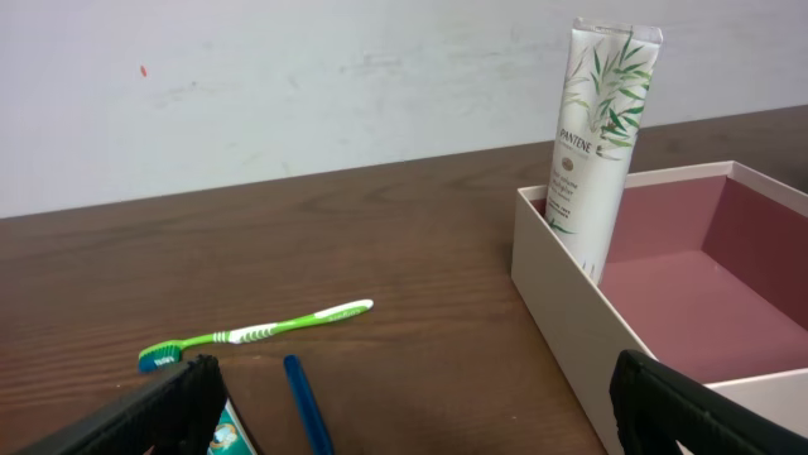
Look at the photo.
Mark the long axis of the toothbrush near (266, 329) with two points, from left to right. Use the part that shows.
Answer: (136, 356) and (373, 306)
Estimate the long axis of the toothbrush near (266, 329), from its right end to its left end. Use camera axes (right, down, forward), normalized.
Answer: (-0.97, 0.18, -0.18)
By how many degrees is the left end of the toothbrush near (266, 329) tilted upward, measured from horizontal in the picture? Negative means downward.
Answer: -12
